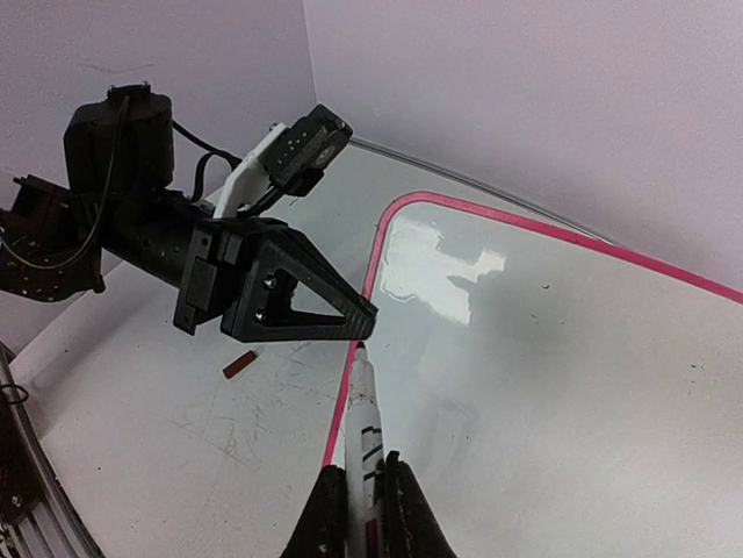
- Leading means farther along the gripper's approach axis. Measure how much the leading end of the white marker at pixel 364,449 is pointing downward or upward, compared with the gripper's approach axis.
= 2 deg upward.
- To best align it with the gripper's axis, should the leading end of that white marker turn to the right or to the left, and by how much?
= Turn it 1 deg to the right.
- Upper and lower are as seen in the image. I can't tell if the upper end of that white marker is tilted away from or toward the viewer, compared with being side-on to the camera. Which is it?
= Away from the viewer.
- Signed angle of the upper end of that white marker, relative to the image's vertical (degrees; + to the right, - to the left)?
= -1
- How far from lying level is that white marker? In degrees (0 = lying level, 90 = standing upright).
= 20 deg.
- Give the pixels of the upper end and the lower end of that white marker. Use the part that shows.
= 362,342 and 365,557
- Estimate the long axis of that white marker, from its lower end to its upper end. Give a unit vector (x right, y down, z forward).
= x=-0.03, y=-0.47, z=0.88
